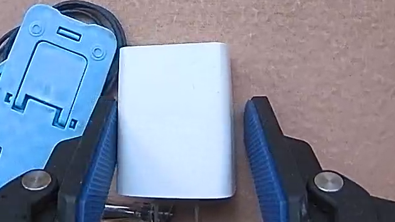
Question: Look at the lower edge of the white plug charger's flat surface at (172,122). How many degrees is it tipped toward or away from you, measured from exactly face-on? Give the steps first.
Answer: Normal (right, down, forward): (-0.08, -0.06, -0.99)
Result: 2° toward.

